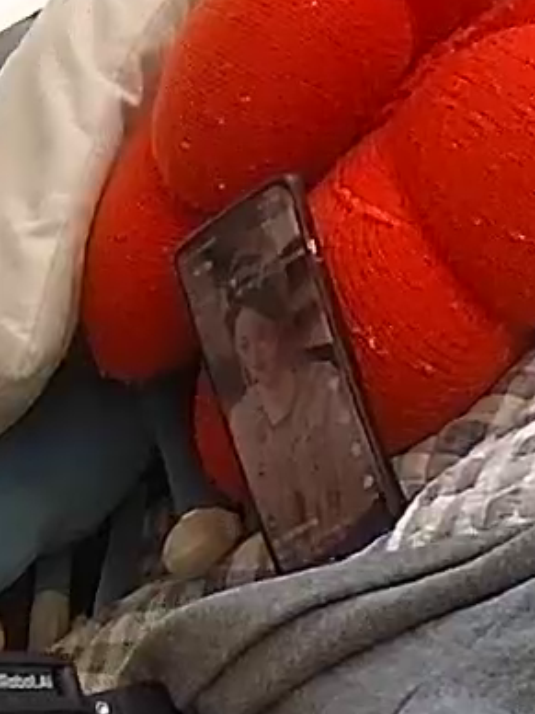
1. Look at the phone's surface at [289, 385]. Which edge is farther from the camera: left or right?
Left.
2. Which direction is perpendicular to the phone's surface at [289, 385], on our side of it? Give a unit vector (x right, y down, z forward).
(-0.64, 0.12, -0.76)
